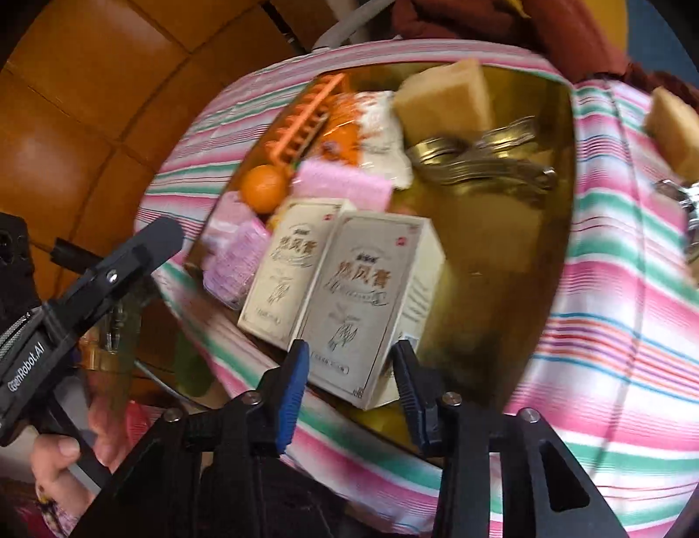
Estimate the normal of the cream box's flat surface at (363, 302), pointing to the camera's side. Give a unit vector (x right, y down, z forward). (-0.48, -0.31, -0.82)
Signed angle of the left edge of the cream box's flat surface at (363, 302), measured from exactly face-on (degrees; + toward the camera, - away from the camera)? -26
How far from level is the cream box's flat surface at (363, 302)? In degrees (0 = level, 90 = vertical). 5 deg
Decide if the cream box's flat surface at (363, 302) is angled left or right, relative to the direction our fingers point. left
